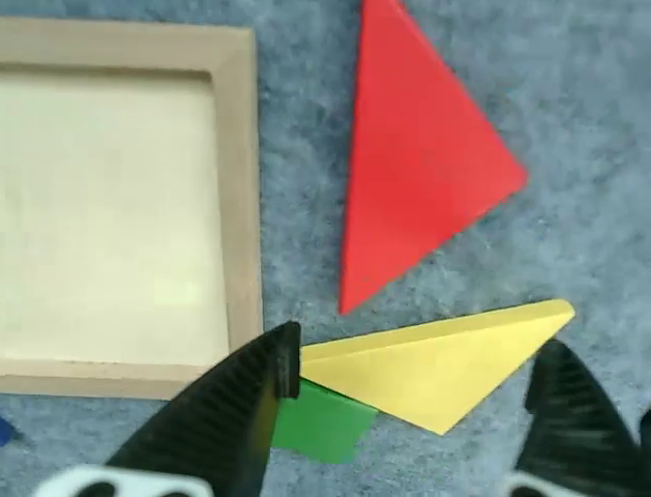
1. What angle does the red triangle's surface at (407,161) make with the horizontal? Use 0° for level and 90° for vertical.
1°
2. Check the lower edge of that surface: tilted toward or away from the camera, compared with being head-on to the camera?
away
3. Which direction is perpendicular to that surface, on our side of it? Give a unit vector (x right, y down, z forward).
(-0.02, 0.46, -0.89)
